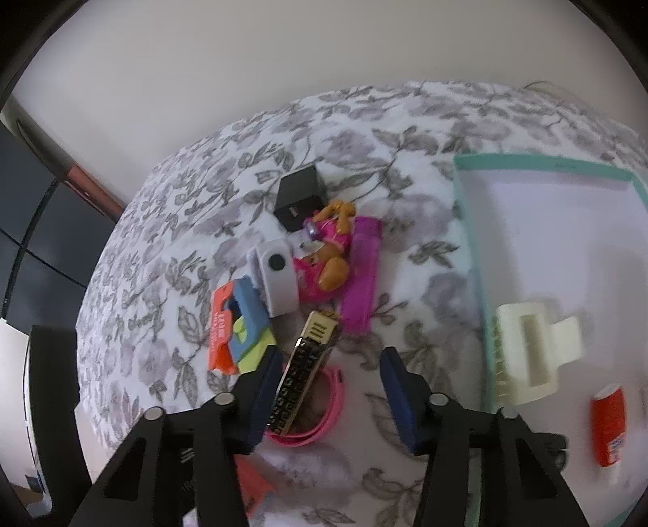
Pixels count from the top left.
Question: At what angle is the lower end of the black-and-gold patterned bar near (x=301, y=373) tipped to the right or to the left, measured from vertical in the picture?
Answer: 22 deg left

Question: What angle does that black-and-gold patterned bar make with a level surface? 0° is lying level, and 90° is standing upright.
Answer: 16 deg

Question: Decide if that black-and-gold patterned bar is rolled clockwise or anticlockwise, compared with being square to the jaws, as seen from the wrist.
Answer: clockwise

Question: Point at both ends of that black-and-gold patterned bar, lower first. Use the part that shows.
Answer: (x=276, y=436) and (x=326, y=310)

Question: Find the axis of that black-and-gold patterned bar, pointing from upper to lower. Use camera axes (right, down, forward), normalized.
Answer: (-0.36, 0.93, -0.03)

